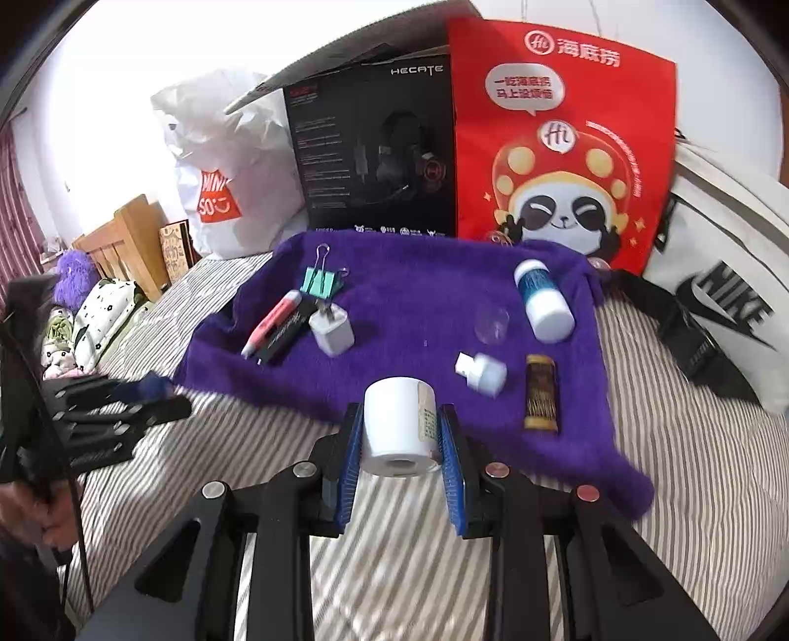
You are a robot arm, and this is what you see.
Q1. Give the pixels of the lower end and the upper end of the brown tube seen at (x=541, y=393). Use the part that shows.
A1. (x=541, y=433) and (x=539, y=353)

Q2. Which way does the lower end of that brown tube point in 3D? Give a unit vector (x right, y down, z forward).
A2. (-0.28, 0.65, -0.71)

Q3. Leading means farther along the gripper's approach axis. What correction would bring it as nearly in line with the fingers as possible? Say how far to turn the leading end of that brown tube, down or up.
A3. Turn it down by 30 degrees

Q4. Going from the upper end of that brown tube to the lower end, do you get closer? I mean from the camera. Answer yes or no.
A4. Yes

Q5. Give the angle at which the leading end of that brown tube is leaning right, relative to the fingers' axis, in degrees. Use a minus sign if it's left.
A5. 18

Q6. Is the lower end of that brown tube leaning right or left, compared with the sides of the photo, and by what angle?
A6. Right by 1 degree

